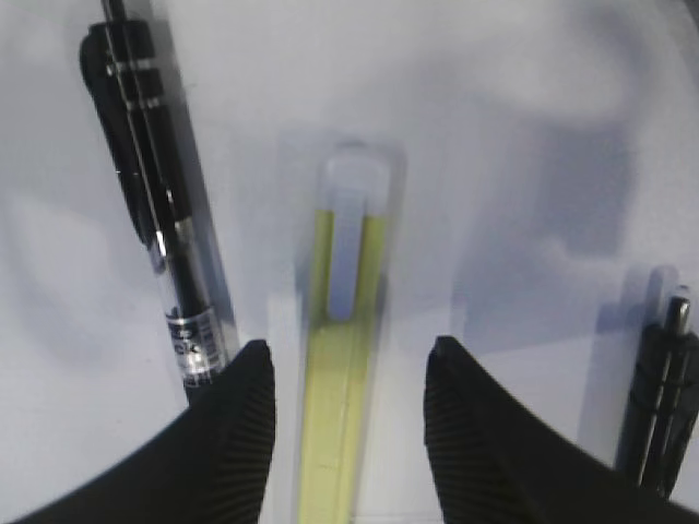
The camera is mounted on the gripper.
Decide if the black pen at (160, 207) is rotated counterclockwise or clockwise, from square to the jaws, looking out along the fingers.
CCW
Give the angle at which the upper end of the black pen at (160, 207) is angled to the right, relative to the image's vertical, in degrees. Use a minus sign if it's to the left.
-15
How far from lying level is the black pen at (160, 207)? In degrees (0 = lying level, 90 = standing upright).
1 degree
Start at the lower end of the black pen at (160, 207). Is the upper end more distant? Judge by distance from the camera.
Nope
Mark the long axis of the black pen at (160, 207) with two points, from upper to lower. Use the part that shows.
(103, 0) and (211, 394)
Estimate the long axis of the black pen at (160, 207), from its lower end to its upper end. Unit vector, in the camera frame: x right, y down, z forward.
x=-0.14, y=-0.92, z=-0.37
